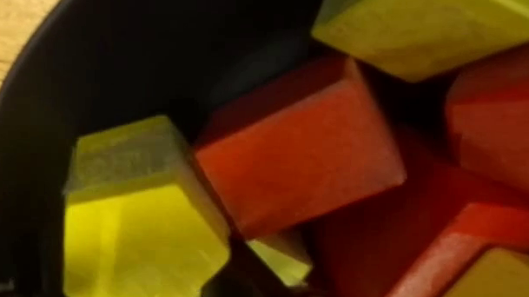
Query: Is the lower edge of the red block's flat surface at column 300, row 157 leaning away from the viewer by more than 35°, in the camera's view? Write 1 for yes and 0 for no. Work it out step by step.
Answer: Normal (right, down, forward): (0.07, 0.37, -0.92)
Result: 0
